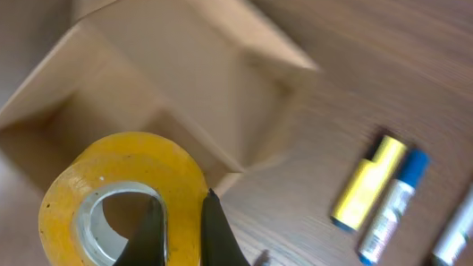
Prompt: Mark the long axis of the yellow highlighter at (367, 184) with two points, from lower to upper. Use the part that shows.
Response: (339, 227) and (397, 139)

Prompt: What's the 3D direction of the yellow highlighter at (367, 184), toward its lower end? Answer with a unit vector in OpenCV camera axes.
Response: x=-0.54, y=0.84, z=0.02

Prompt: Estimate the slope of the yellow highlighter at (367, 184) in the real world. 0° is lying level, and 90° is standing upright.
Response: 0°

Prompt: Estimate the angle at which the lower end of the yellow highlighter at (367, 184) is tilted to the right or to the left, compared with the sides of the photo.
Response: 34° to the left

